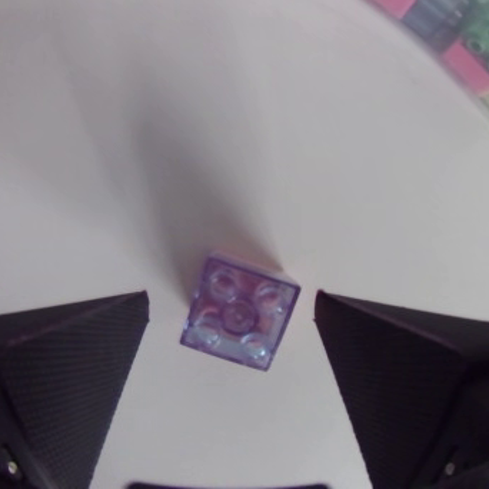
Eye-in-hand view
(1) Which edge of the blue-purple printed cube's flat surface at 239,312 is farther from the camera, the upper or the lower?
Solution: The lower edge.
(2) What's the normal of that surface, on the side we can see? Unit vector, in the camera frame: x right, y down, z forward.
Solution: [0.02, 0.08, -1.00]
